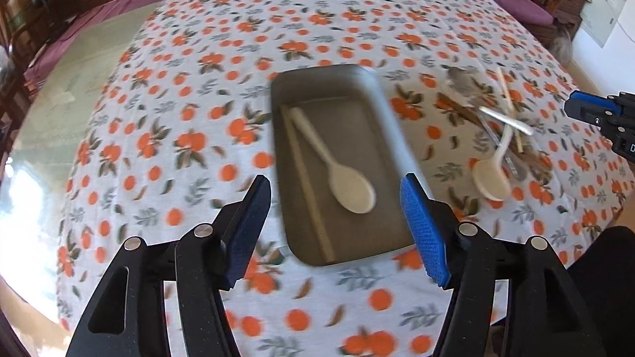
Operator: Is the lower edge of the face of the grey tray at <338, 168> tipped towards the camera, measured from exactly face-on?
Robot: Yes
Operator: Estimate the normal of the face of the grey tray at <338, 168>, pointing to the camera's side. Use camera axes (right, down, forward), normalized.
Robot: [-0.01, -0.43, -0.90]
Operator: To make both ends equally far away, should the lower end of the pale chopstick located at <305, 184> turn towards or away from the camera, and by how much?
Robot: Turn it 27 deg away from the camera
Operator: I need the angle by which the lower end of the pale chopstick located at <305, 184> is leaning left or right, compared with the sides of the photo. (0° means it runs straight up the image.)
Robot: 17 deg right
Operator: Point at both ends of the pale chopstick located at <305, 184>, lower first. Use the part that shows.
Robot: <331, 263> and <283, 105>
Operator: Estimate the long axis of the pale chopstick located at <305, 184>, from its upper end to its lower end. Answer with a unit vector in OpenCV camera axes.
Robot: [0.28, 0.87, -0.41]
